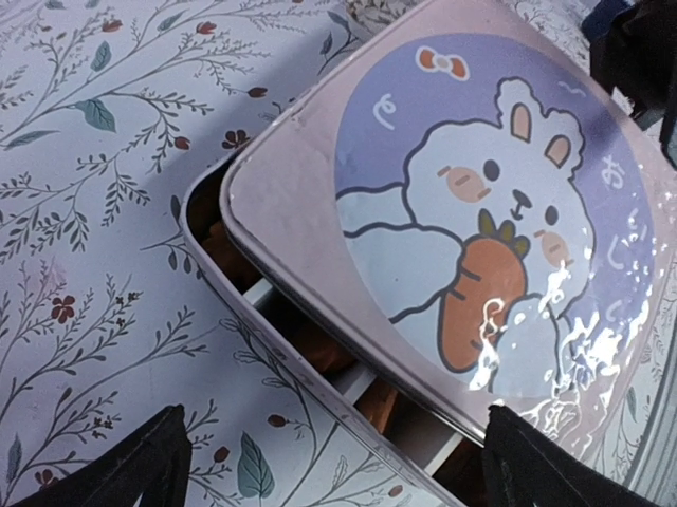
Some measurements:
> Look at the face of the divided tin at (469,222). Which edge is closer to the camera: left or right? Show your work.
Normal (right, down, forward): [0.14, -0.22, -0.97]
Result: The left edge.
